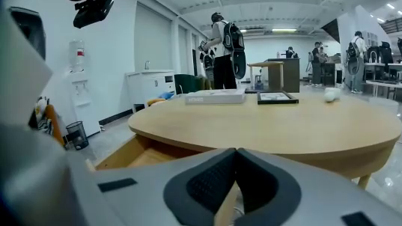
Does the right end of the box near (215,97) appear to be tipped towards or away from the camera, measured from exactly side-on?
towards
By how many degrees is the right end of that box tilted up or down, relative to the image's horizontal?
3 degrees up
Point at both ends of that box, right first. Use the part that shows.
(245,95) and (183,98)
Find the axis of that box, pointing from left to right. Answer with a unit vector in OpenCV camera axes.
(0.90, 0.00, -0.43)
